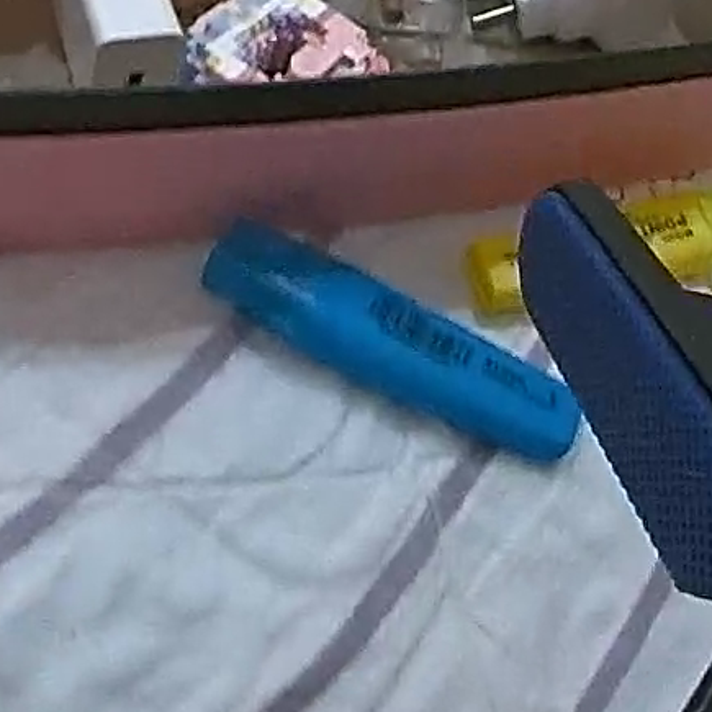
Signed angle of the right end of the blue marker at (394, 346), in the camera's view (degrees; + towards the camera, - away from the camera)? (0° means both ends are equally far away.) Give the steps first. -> Ends: right (575, 442); left (215, 242)
Axis, left to right (right, down, forward): x=0.86, y=0.51, z=0.07
Result: -6
